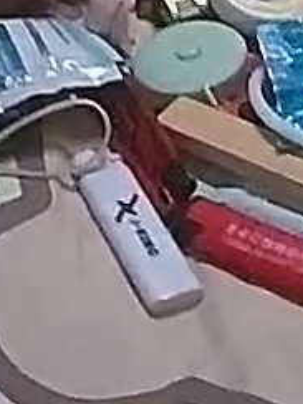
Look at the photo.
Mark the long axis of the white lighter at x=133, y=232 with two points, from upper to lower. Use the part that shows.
x=86, y=150 and x=182, y=312
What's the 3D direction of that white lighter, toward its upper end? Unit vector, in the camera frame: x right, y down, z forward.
(-0.43, -0.70, 0.58)
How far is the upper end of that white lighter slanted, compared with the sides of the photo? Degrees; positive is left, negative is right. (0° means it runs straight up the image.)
31
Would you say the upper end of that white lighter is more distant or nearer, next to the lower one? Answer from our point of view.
More distant.
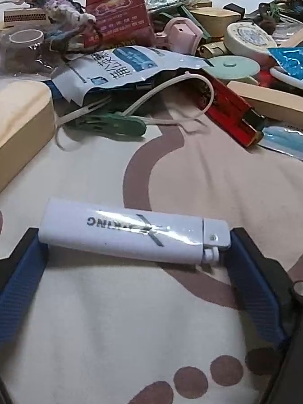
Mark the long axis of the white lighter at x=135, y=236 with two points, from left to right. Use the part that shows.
x=40, y=220 and x=231, y=246
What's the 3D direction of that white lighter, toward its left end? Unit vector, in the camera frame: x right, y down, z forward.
(-0.99, -0.14, -0.06)
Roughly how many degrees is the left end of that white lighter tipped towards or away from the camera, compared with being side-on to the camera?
Towards by 1°.
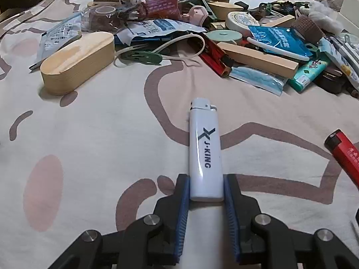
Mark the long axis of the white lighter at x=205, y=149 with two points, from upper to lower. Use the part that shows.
x=201, y=97 and x=209, y=201
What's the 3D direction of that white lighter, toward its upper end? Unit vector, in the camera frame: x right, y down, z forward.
(0.02, -0.79, 0.62)
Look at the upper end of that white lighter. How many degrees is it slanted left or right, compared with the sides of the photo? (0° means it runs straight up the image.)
Left by 4°.
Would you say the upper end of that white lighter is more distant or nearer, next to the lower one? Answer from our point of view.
More distant.
